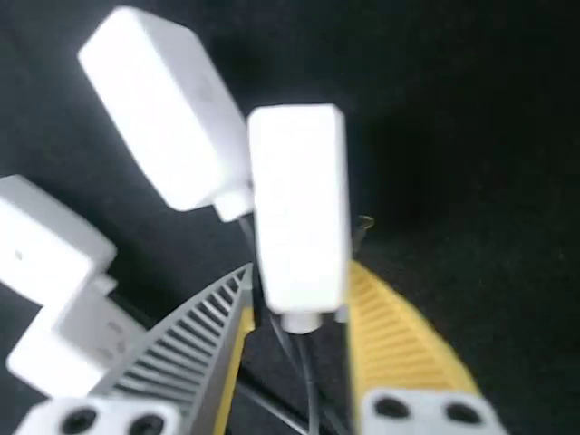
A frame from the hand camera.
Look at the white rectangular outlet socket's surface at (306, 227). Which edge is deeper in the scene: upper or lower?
Lower
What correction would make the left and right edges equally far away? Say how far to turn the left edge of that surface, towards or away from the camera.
Turn it 3° away from the camera
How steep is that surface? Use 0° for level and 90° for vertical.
11°
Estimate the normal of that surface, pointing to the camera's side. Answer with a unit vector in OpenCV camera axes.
x=0.02, y=0.25, z=-0.97
